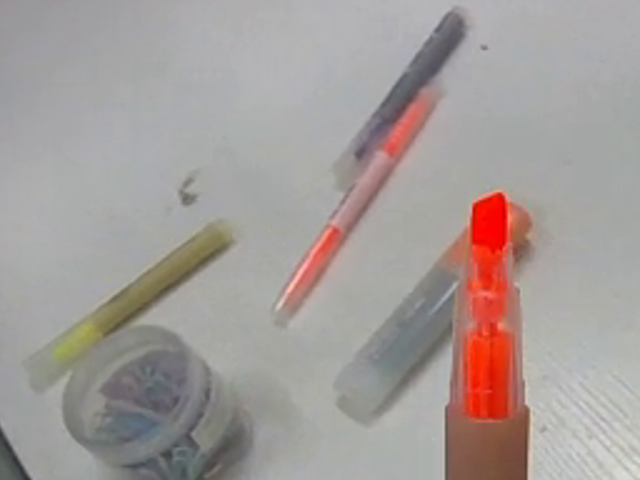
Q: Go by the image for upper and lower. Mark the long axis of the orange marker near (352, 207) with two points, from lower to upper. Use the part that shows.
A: (275, 321) and (432, 88)
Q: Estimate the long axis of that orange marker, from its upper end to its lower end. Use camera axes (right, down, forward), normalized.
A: [-0.52, 0.73, -0.43]
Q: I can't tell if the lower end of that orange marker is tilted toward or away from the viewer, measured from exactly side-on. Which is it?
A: toward
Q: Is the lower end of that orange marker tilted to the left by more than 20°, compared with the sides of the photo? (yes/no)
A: yes
